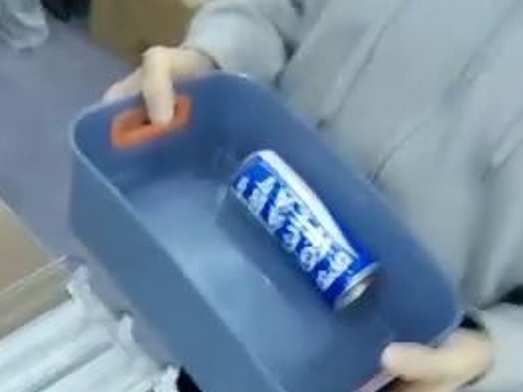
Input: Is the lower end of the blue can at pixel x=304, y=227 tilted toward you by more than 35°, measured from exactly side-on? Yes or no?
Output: no
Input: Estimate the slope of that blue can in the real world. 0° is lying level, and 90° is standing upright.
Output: 2°
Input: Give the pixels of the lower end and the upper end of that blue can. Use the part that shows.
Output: x=361, y=295 and x=243, y=161
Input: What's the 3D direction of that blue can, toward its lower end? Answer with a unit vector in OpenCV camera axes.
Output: [0.64, 0.71, -0.31]
